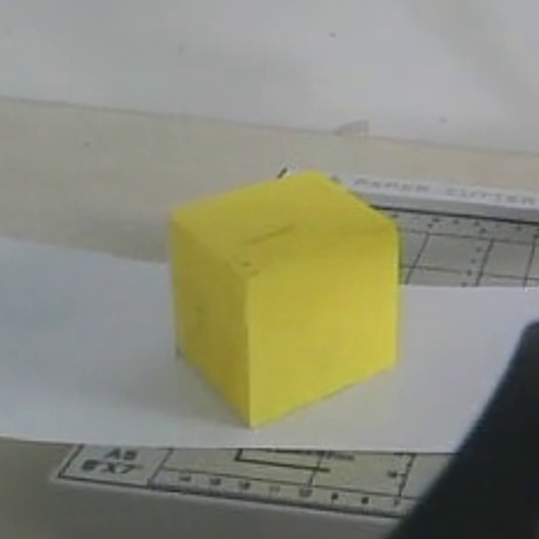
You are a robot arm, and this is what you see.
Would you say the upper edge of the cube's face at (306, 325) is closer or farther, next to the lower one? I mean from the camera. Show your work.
Normal (right, down, forward): x=0.48, y=0.42, z=-0.77
Result: closer
